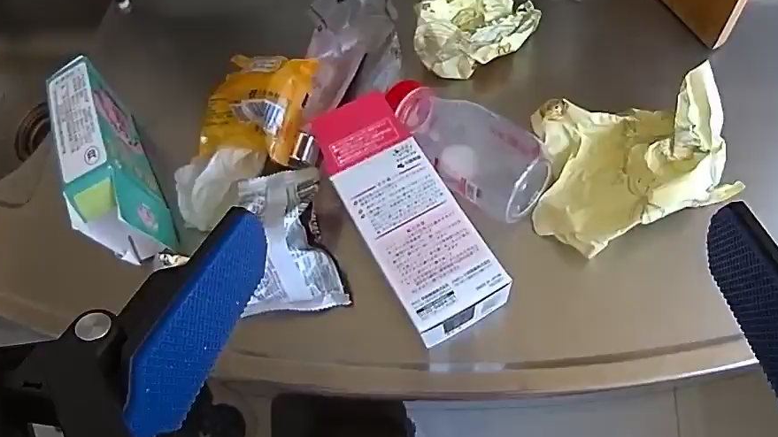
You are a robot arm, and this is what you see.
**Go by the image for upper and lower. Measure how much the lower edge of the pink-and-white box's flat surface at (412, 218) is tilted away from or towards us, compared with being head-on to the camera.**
Towards by 22 degrees.

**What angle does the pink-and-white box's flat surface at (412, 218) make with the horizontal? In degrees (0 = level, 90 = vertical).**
1 degree.

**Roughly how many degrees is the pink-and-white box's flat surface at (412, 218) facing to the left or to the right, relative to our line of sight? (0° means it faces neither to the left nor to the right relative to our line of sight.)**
Left by 4 degrees.

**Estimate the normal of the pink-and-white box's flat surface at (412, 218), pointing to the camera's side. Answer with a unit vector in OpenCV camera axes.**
[-0.11, -0.37, -0.92]

